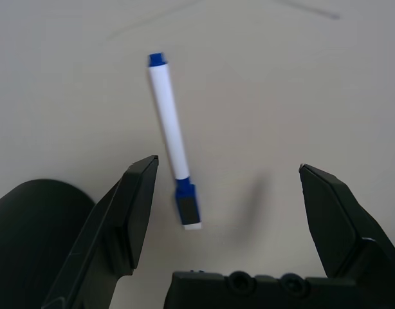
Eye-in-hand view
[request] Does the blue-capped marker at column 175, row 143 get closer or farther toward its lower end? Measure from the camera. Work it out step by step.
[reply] Ends: lower column 193, row 230; upper column 155, row 53
Axis, upper to lower (right, down, forward): x=0.16, y=0.89, z=0.42
Result: farther
